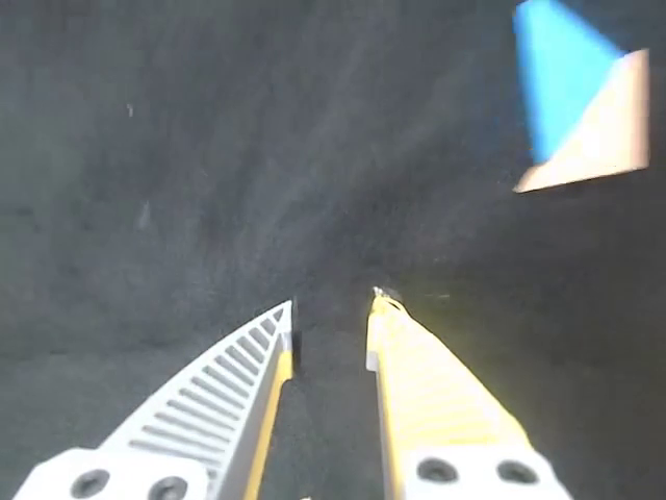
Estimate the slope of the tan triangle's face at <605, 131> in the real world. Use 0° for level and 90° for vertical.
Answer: 3 degrees
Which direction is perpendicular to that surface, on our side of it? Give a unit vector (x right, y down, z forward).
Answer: [-0.01, 0.19, -0.98]
